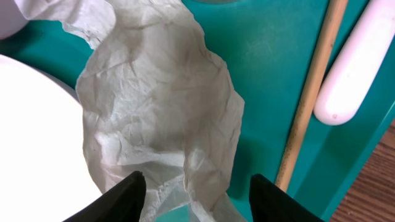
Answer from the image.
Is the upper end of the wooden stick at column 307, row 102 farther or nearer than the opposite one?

nearer

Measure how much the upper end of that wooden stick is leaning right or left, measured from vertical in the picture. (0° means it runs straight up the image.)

right by 17 deg

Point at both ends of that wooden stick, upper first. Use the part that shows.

column 338, row 0 and column 280, row 189

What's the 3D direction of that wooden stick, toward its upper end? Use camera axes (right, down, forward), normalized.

x=0.14, y=-0.95, z=-0.28

